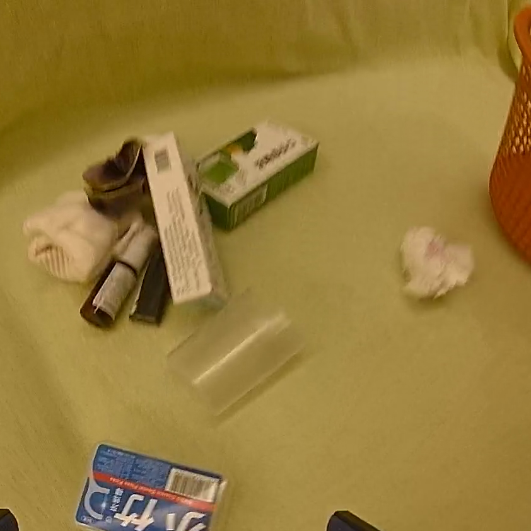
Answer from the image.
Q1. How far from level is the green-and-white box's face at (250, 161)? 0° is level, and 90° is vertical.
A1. 4 degrees

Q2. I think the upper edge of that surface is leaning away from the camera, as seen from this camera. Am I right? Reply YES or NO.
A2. YES

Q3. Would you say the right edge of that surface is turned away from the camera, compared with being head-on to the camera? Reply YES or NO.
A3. YES

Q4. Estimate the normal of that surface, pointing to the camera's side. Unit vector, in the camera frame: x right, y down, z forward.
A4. (0.19, -0.58, -0.79)

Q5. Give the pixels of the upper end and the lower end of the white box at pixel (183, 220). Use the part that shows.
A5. (160, 134) and (204, 308)

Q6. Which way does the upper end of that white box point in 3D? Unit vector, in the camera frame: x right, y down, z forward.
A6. (-0.25, -0.92, 0.30)

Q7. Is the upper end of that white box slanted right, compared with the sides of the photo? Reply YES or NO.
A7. NO

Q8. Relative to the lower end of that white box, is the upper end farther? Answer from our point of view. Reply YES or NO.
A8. YES

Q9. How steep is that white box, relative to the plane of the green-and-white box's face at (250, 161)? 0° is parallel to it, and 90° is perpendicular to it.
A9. 15 degrees

